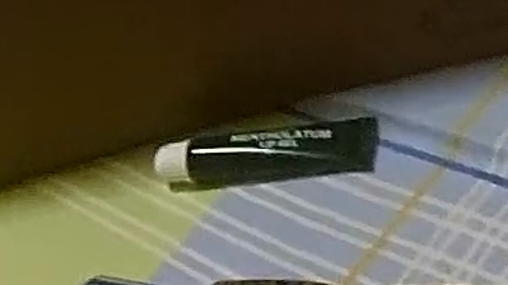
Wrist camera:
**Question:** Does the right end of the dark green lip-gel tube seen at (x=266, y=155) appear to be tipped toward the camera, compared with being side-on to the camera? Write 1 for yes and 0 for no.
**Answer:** 1

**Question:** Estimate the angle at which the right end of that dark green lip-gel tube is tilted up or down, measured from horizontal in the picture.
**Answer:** 7 degrees up

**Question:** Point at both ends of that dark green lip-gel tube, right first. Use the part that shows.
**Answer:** (x=380, y=143) and (x=153, y=169)

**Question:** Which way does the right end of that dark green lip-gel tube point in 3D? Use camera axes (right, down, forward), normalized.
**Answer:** x=0.95, y=-0.10, z=-0.29

